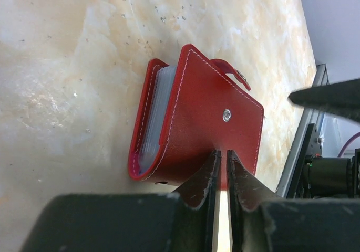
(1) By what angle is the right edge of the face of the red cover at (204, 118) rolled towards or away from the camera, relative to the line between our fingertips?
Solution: Away by 53 degrees.
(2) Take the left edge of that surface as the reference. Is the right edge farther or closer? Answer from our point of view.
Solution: Farther.
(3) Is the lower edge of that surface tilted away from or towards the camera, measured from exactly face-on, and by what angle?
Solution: Away by 1 degree.
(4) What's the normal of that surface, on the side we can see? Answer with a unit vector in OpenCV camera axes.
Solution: x=0.67, y=0.03, z=-0.74
